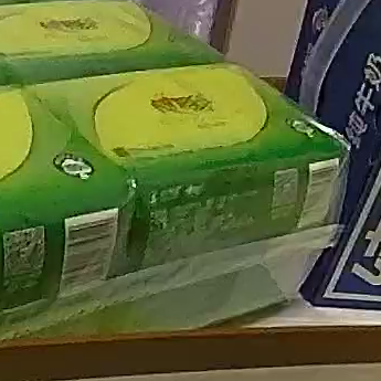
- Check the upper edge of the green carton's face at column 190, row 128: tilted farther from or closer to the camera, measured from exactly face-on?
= farther
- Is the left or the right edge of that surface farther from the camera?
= right
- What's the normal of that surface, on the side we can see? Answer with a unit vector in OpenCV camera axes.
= x=0.28, y=-0.81, z=-0.51
